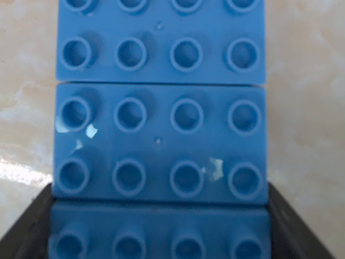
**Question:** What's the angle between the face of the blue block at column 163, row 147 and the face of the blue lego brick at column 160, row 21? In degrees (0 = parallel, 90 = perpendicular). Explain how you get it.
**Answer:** Normal (right, down, forward): x=0.03, y=0.18, z=-0.98
Other normal: x=0.01, y=0.18, z=-0.98
Result: 1°

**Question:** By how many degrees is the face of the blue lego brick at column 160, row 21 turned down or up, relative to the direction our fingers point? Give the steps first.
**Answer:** Normal (right, down, forward): x=0.01, y=0.18, z=-0.98
Fingers: x=-0.03, y=-0.67, z=0.74
Result: 32° up

